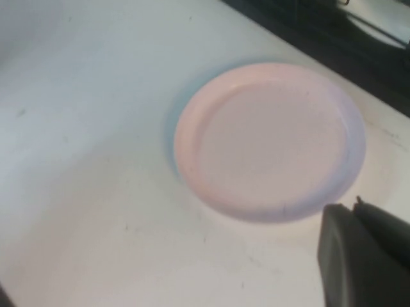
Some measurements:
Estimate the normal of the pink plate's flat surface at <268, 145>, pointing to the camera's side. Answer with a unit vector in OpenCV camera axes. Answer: (-0.18, -0.46, -0.87)
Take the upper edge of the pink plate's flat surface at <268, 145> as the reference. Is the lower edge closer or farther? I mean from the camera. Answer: closer
